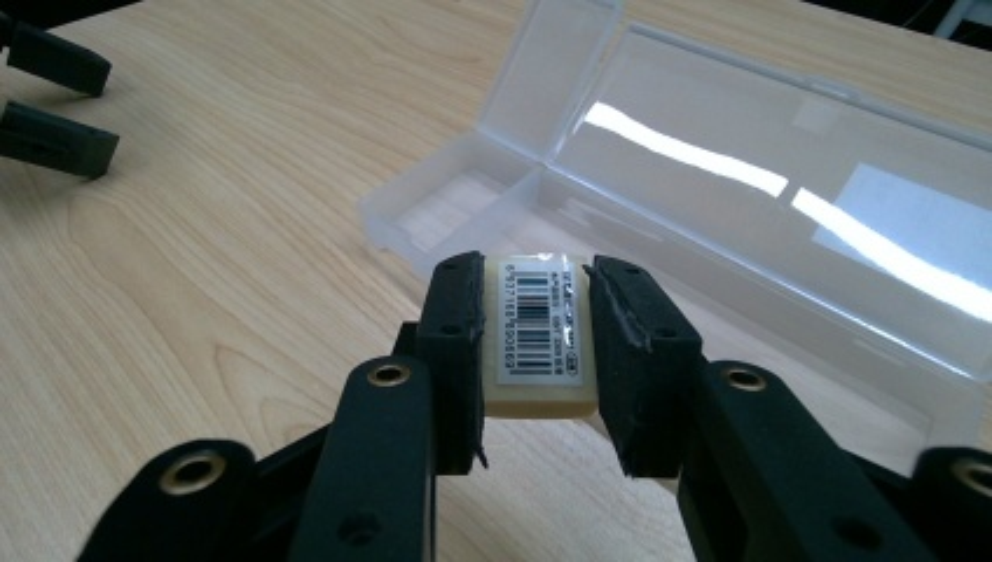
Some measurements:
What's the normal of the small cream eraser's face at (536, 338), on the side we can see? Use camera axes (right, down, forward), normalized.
(-0.01, -0.49, -0.87)
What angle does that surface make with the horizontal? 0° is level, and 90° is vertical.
11 degrees
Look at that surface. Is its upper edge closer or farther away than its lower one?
farther away
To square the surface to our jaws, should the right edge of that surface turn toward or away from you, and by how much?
turn it away from me by 1 degree
